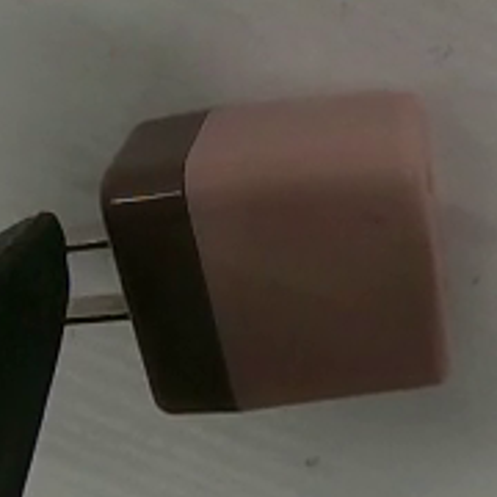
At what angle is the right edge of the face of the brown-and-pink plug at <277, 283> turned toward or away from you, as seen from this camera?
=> toward me by 8 degrees
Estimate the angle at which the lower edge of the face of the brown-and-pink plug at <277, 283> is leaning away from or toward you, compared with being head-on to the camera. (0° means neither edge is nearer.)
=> away from me by 30 degrees
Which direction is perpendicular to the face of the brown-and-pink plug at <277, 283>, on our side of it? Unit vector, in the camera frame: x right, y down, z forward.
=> [-0.14, 0.47, -0.87]
